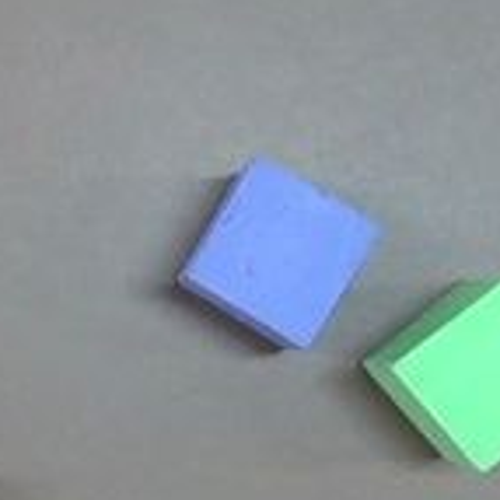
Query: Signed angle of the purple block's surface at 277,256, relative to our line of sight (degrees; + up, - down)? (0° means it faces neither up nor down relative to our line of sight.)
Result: 2
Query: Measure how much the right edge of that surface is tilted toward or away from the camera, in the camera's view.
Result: Away from the camera by 6°
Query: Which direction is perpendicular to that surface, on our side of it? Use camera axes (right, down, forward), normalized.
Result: (0.09, -0.04, -1.00)
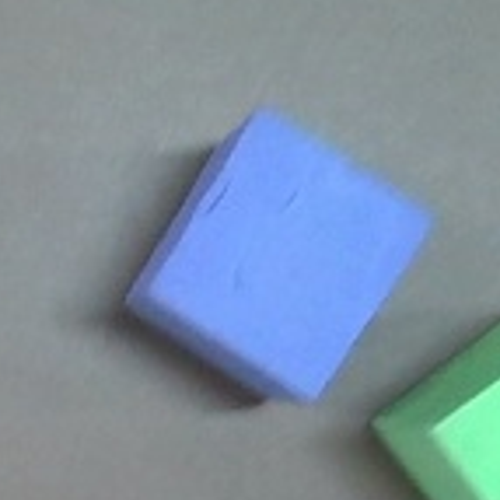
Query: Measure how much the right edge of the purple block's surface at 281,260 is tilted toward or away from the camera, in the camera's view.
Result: Away from the camera by 11°
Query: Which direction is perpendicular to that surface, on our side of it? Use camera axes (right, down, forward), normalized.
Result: (0.17, -0.06, -0.98)
